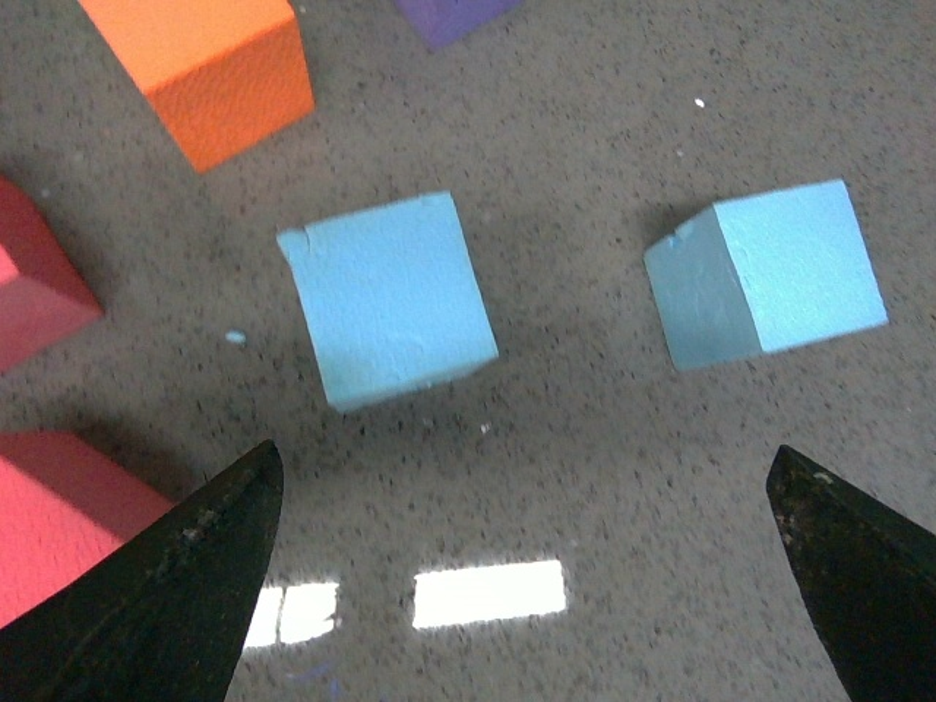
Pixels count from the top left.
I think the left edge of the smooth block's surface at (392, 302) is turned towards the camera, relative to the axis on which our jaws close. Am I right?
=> Yes.
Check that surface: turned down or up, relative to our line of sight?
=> Up.
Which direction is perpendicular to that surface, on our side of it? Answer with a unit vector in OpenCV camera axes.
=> x=0.16, y=-0.16, z=-0.97
